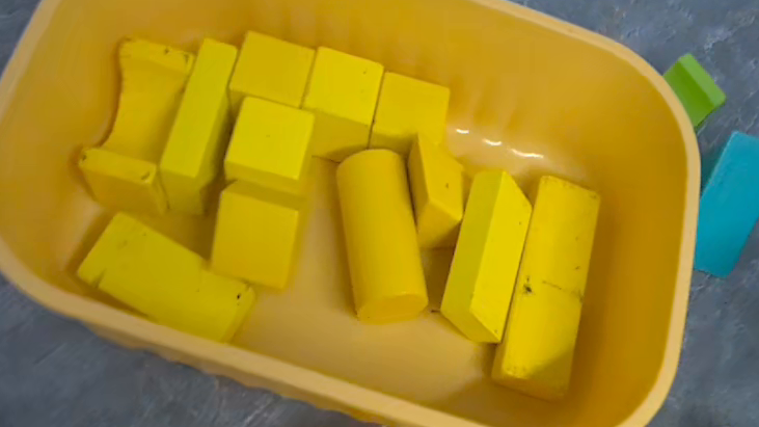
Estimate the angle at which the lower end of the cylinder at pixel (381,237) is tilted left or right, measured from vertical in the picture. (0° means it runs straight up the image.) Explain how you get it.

Ends: lower (394,321); upper (366,149)
Result: right by 9°

